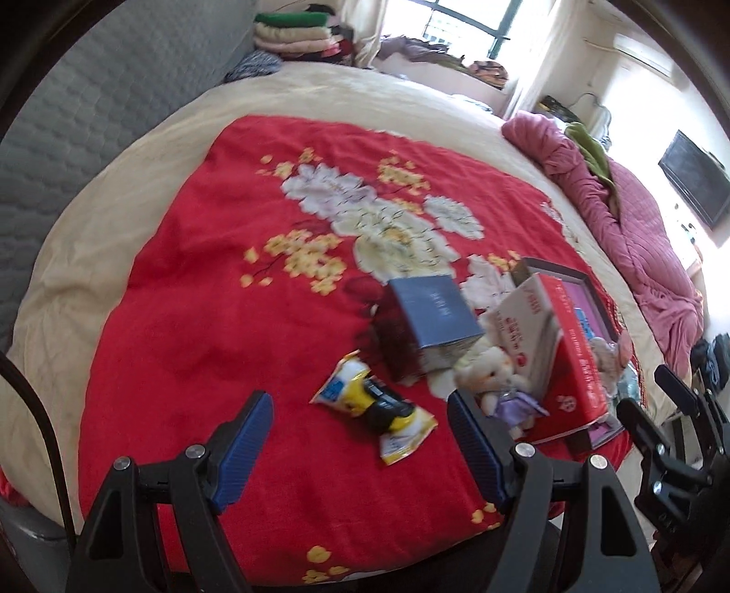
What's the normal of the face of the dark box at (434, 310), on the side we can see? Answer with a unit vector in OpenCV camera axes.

(0.23, -0.62, -0.75)

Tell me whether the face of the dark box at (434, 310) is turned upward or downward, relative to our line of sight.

upward

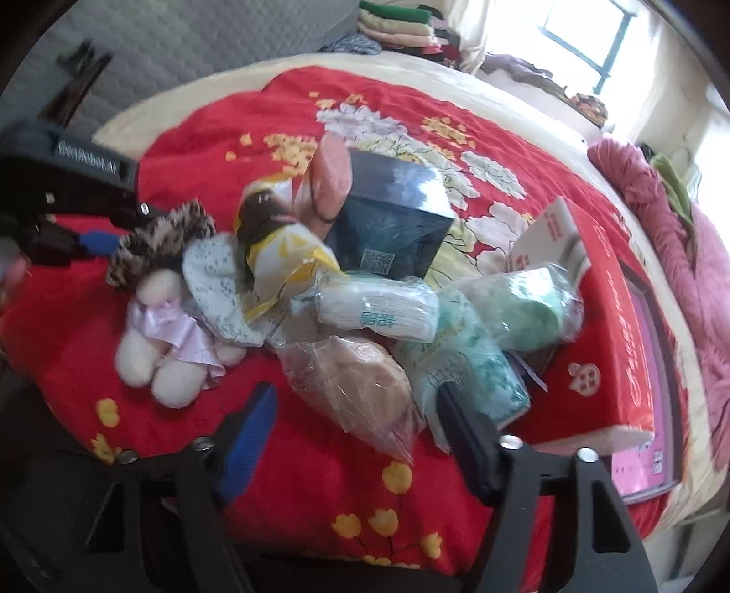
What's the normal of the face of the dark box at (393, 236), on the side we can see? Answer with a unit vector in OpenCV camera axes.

(-0.04, 0.76, -0.65)

